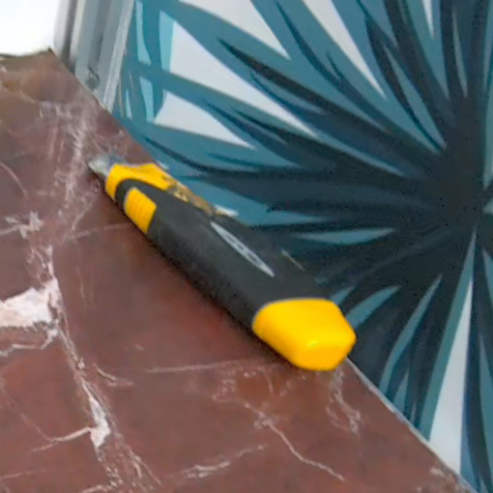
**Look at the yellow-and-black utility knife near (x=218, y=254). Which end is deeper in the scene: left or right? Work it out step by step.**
Ends: left (x=101, y=155); right (x=344, y=360)
Axis, right to left (right, down, forward): (-0.68, -0.56, 0.46)
Result: left

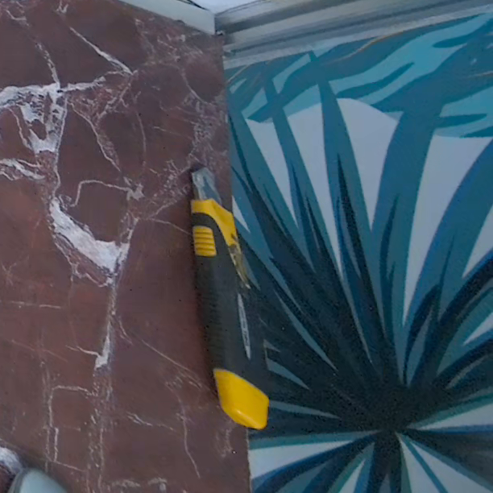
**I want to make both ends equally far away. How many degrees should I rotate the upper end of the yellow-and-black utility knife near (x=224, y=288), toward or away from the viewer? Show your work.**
Ends: upper (x=202, y=168); lower (x=250, y=427)
Axis, lower to upper (right, down, forward): (-0.05, -0.99, 0.14)
Result: turn it 5 degrees toward the viewer

